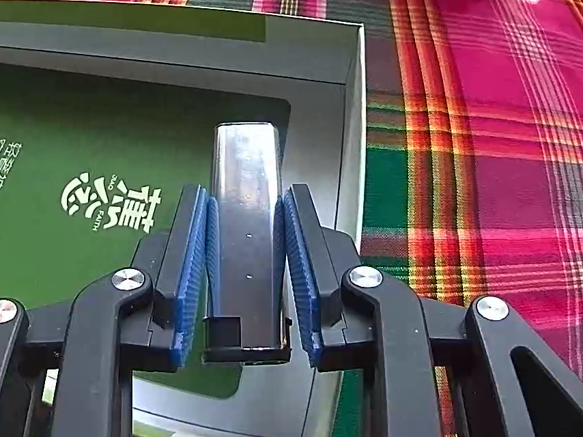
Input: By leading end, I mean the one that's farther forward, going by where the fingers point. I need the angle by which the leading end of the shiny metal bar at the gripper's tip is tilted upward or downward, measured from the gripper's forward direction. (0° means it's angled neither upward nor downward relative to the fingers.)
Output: 39° up
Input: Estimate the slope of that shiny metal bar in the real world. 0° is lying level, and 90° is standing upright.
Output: 4°
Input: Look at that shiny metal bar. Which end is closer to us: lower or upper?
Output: lower
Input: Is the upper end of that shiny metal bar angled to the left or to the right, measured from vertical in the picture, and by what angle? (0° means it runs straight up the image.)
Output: 1° left
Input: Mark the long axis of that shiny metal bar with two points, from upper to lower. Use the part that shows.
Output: <245, 122> and <250, 364>
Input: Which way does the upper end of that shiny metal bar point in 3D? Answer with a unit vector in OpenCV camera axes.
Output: [-0.07, -0.95, 0.31]
